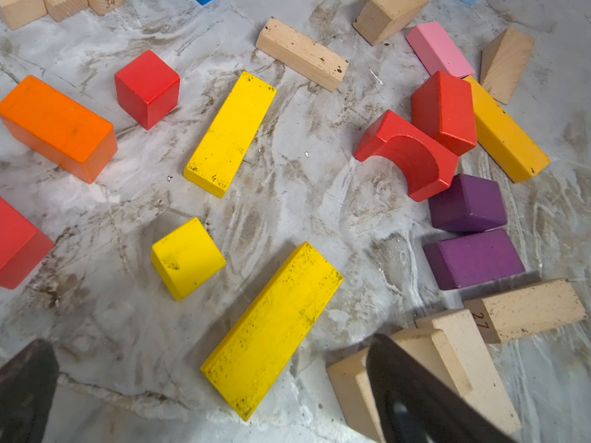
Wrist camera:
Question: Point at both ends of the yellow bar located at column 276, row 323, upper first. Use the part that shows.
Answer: column 325, row 257 and column 222, row 396

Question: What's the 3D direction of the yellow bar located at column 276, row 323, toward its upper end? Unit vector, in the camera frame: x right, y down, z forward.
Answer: (0.58, -0.66, 0.48)

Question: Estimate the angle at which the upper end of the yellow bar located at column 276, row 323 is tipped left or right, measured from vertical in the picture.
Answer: 36 degrees right.

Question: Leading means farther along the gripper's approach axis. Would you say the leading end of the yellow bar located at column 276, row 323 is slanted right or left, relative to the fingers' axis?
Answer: Right.

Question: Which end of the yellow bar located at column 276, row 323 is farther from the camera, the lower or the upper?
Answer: Upper.

